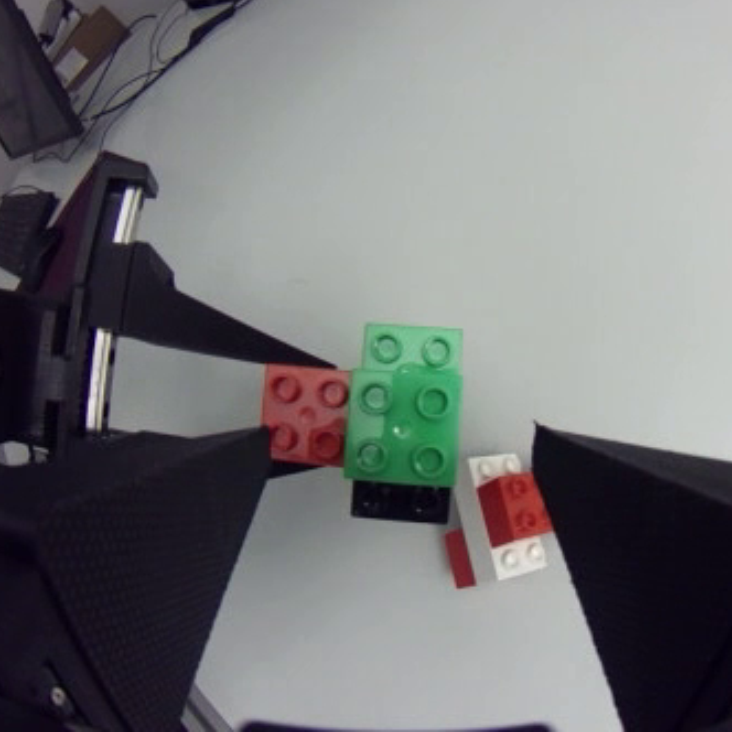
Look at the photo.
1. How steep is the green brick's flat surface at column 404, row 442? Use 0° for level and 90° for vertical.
27°
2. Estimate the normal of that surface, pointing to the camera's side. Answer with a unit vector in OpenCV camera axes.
x=-0.16, y=-0.02, z=-0.99
